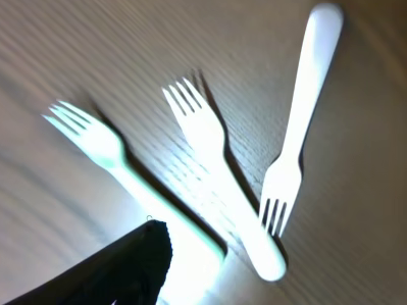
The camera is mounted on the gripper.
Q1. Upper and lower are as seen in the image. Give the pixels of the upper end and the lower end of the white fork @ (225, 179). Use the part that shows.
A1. (177, 81) and (276, 281)

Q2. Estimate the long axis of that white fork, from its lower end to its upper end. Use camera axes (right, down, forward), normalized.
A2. (-0.44, -0.89, -0.14)

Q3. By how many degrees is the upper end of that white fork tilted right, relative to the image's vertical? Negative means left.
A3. -26

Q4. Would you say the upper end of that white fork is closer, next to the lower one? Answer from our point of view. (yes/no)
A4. Yes

